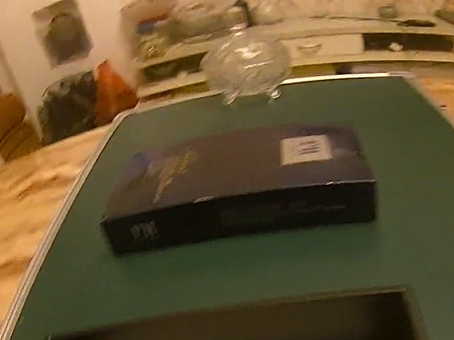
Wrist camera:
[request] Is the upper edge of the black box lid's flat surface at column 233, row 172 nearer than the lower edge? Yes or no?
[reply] No
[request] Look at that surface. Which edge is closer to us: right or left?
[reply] Right
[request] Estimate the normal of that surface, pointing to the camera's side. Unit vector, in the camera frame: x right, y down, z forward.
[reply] [-0.21, -0.86, -0.46]
